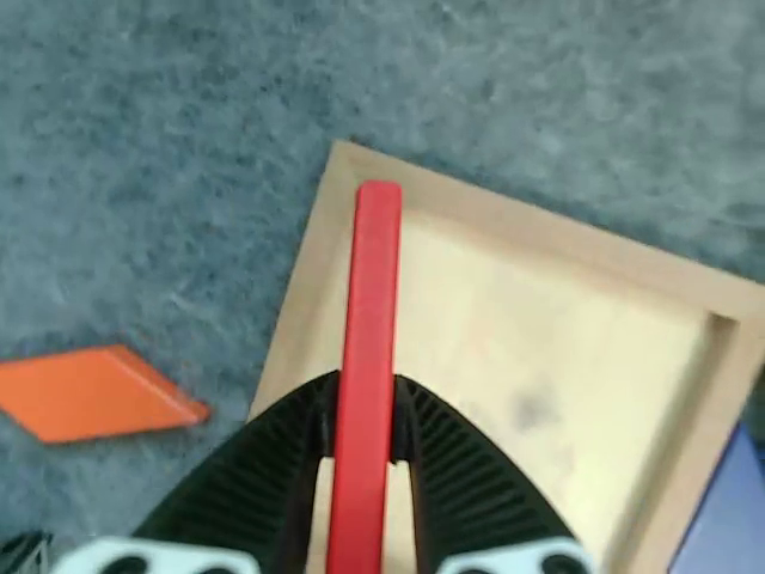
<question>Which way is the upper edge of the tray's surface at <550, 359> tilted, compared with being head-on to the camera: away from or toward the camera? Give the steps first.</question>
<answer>Normal (right, down, forward): [-0.13, 0.11, -0.99]
Result: toward</answer>
